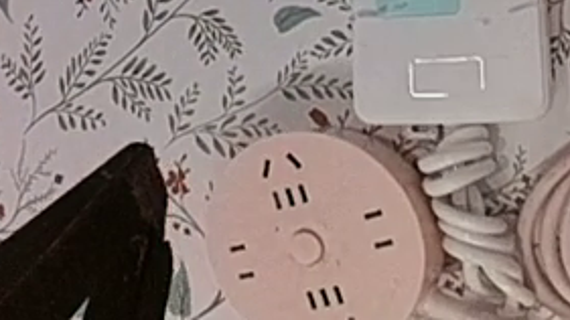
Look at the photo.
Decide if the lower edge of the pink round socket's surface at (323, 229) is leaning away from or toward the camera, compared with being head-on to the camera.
Away.
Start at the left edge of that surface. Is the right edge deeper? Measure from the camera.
No.
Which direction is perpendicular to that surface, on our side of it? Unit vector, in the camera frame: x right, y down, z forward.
x=-0.46, y=0.09, z=-0.88
